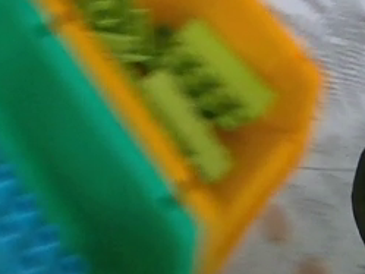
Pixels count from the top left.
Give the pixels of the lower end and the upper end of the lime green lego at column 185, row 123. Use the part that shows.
column 224, row 176 and column 149, row 74
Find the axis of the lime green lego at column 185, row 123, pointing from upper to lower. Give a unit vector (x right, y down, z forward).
[0.58, 0.79, 0.20]
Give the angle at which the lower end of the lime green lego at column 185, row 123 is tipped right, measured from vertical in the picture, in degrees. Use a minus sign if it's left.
37
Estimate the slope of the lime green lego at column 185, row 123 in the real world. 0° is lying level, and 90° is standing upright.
1°.
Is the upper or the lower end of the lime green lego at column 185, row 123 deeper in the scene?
Lower.
